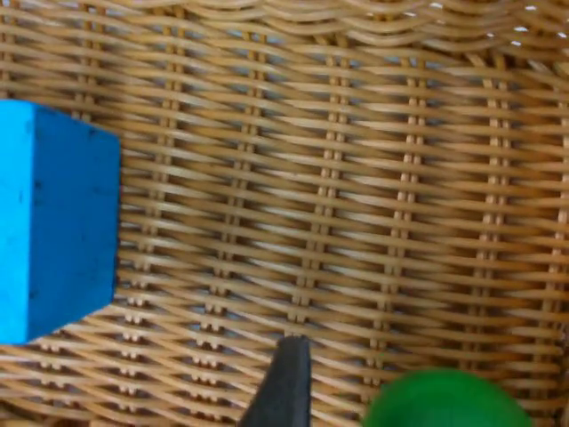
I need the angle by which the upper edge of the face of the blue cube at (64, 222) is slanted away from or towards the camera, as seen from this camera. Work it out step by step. Normal (right, down, forward): x=1.00, y=0.05, z=-0.06
Result: towards by 6 degrees
